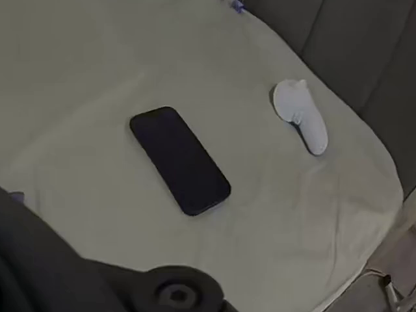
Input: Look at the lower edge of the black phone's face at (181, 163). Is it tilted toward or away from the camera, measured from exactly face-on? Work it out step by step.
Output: Normal (right, down, forward): x=0.40, y=-0.59, z=-0.70
Result: toward the camera
